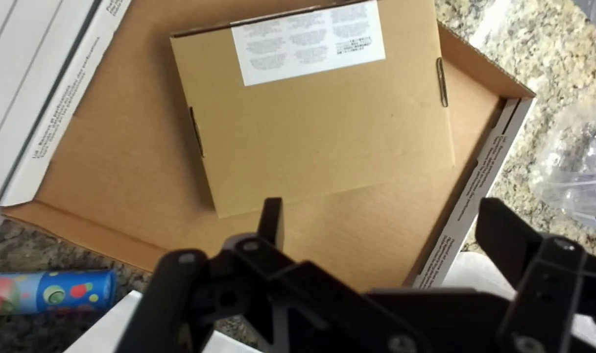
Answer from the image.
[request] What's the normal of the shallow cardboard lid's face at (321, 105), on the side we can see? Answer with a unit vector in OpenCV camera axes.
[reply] (0.04, 0.17, -0.98)
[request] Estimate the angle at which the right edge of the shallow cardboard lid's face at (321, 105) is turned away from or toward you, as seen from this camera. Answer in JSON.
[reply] {"direction": "away", "degrees": 6}
